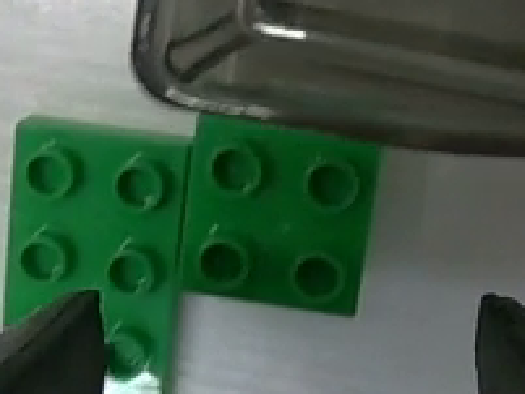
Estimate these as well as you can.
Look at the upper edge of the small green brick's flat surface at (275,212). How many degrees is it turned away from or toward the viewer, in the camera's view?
14° toward
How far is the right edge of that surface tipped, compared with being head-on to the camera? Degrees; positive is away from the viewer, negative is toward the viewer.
-6
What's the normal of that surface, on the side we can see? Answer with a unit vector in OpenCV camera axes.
[-0.11, 0.23, -0.97]
